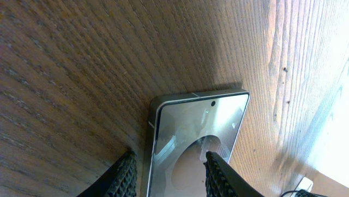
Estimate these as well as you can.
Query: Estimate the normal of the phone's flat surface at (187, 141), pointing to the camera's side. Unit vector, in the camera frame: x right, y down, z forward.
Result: x=0.54, y=0.38, z=-0.75
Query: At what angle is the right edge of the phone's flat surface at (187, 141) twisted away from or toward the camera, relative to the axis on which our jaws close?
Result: away by 34°
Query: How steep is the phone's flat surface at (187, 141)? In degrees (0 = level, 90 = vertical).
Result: 3°
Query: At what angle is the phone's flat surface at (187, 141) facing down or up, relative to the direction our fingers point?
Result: down by 1°
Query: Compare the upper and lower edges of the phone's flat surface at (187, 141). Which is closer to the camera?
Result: upper
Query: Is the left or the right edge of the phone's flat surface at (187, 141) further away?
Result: right
